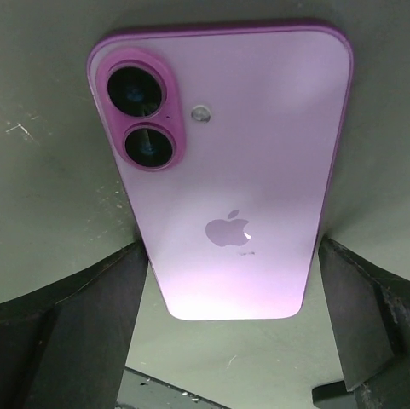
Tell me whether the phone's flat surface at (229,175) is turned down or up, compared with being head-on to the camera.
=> down
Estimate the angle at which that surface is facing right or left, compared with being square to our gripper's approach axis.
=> right by 1 degree
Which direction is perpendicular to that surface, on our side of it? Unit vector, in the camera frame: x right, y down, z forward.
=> (-0.04, 0.70, -0.72)
